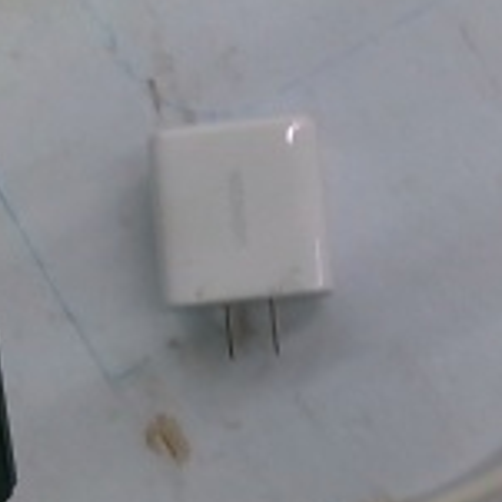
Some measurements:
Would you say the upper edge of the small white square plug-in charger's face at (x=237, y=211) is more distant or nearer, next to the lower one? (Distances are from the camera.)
More distant

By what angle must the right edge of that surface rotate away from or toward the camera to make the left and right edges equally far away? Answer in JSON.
{"turn": "away", "degrees": 4}

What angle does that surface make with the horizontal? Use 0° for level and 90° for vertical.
1°

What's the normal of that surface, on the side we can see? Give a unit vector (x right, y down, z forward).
x=-0.05, y=-0.20, z=-0.98

